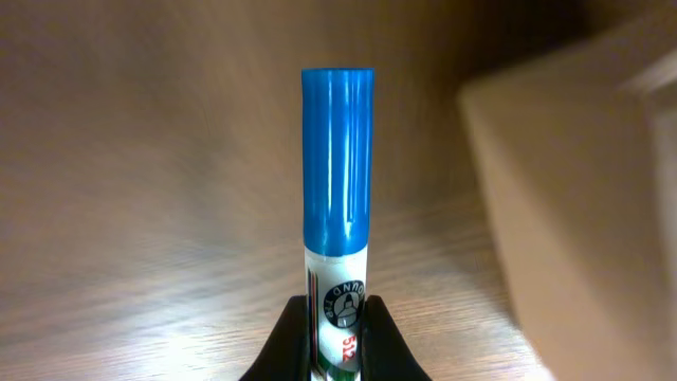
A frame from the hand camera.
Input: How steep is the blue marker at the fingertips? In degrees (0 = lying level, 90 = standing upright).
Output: 2°
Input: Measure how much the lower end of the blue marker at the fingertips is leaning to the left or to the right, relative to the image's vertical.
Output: left by 1°
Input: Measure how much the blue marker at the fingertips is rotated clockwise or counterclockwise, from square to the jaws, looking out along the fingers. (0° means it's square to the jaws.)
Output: 0°
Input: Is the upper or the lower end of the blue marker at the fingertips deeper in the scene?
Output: lower
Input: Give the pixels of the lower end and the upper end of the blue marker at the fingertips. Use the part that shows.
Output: (334,379) and (338,68)
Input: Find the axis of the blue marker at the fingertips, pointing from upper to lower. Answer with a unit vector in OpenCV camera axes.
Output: (-0.02, 0.97, 0.25)
